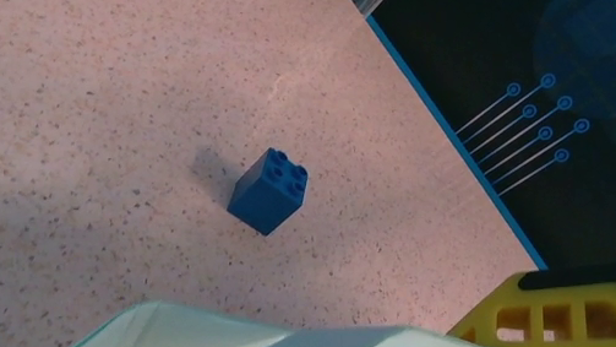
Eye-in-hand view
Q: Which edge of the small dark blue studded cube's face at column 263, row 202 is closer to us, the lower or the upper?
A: upper
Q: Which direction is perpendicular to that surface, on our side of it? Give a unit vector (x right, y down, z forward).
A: [-0.13, 0.59, -0.79]
